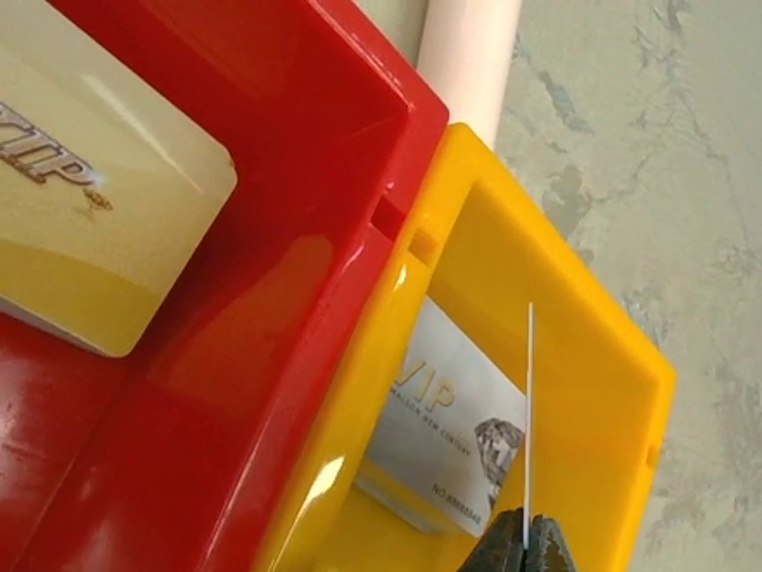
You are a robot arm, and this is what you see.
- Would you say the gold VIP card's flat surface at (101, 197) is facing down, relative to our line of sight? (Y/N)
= N
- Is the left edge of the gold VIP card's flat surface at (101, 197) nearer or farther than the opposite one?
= nearer
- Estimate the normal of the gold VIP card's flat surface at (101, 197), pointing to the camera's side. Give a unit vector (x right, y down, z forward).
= (0.61, -0.12, -0.79)
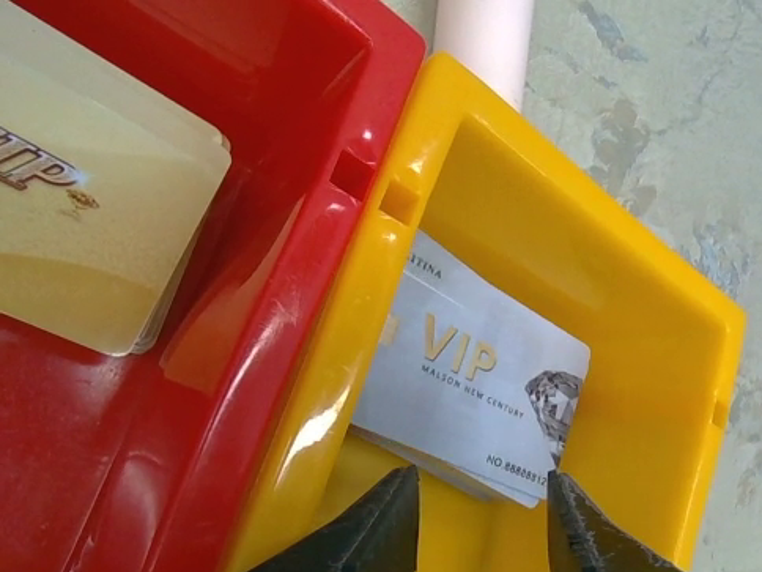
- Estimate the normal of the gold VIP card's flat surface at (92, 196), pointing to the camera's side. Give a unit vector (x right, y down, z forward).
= (0.43, -0.14, -0.89)
